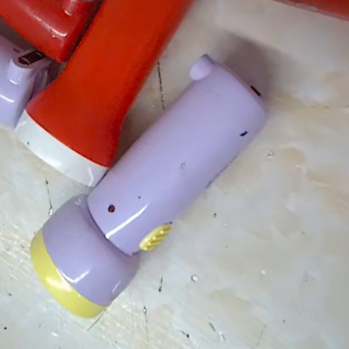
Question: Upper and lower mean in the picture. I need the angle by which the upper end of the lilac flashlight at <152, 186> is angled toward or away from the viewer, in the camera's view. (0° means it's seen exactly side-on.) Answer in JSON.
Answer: {"direction": "toward", "degrees": 11}

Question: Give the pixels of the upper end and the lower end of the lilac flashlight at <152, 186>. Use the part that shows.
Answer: <246, 82> and <52, 295>

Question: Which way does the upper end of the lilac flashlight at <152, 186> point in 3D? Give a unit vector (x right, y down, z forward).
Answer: [0.70, -0.70, -0.14]

